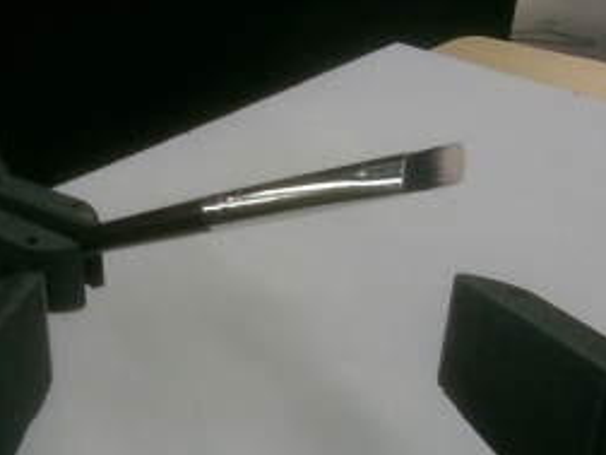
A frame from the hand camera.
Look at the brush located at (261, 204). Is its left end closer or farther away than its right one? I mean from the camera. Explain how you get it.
Ends: left (76, 241); right (465, 163)
Axis, right to left (right, down, forward): [-0.89, 0.14, 0.44]
Result: Farther away
